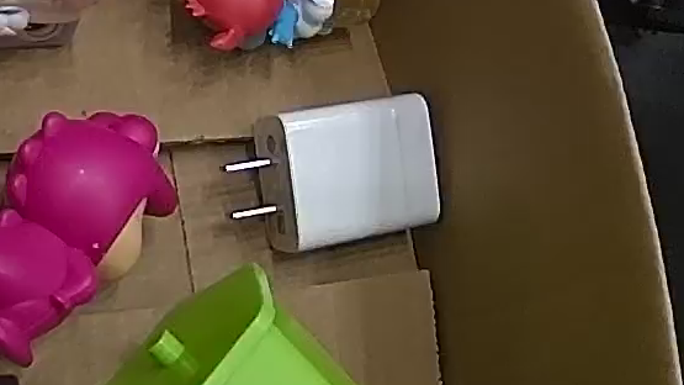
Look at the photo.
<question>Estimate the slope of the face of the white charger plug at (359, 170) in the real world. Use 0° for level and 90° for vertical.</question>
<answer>10°</answer>
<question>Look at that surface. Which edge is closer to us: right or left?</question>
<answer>Left</answer>
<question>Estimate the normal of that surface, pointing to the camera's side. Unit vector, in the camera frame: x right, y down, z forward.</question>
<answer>(0.47, -0.10, -0.87)</answer>
